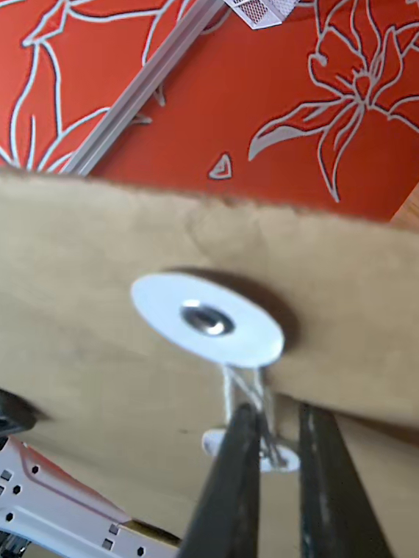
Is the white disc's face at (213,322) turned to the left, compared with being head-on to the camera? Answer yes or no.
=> Yes
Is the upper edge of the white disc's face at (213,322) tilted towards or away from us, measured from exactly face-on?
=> Towards
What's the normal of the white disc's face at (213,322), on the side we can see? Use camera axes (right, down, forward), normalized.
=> [-0.33, 0.76, -0.55]
